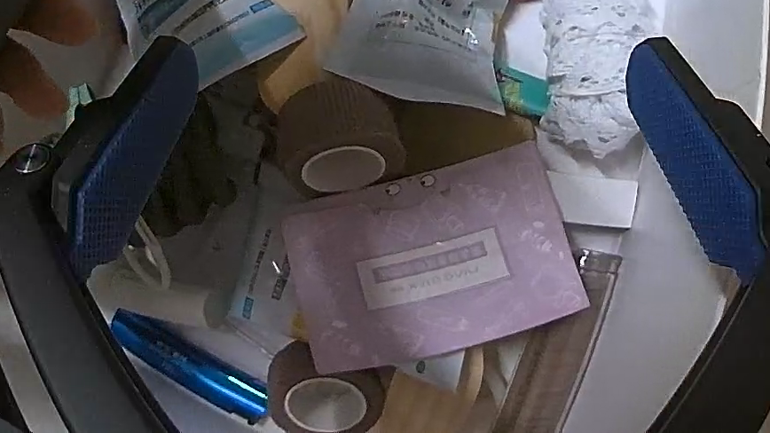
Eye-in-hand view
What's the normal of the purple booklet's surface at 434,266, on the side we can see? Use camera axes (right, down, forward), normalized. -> x=-0.19, y=-0.09, z=-0.98
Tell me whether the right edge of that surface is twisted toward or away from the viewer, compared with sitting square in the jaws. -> toward the viewer
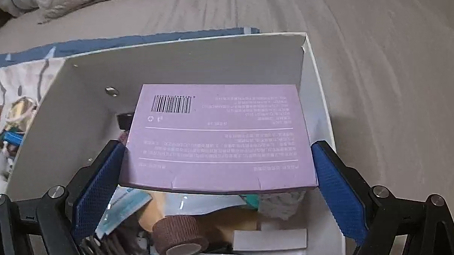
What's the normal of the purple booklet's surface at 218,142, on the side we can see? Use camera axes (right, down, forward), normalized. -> x=0.01, y=-0.45, z=-0.89
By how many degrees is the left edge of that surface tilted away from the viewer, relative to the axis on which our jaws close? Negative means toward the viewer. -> 2
